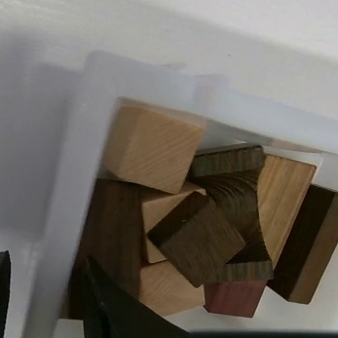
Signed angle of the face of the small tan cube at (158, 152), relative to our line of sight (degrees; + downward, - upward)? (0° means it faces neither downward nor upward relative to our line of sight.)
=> 5
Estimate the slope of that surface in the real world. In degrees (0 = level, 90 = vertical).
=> 6°
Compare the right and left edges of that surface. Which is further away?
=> right
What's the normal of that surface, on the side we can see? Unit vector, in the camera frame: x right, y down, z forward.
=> x=0.34, y=0.13, z=-0.93
